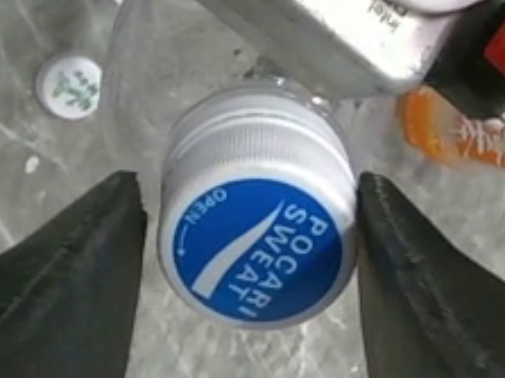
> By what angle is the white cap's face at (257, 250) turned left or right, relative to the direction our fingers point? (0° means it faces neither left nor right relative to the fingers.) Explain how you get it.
Normal (right, down, forward): (-0.03, 0.51, -0.86)
Fingers: (0.02, -0.84, 0.55)
Result: 0 degrees
